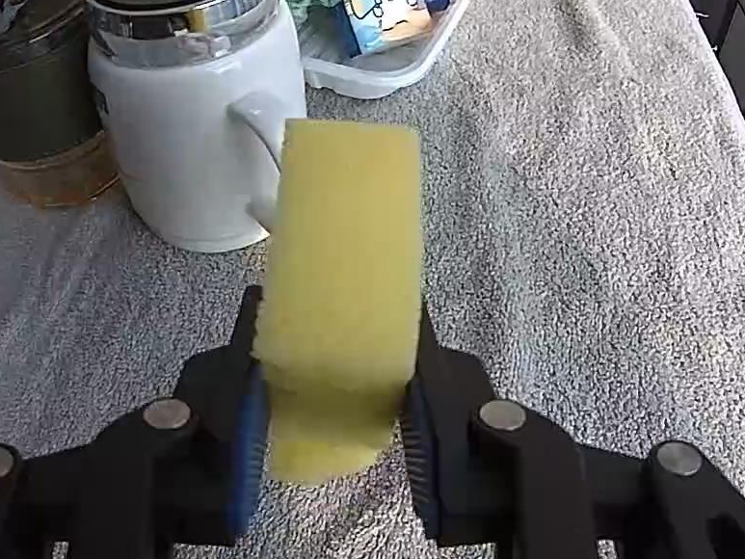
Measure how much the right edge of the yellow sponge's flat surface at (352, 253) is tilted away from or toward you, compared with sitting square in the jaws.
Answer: 3° away from me
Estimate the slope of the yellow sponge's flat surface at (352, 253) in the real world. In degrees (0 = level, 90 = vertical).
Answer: 11°
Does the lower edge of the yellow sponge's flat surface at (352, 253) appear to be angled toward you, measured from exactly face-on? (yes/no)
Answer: yes
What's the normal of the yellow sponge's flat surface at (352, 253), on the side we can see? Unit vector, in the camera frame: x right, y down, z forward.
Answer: (0.11, -0.42, -0.90)
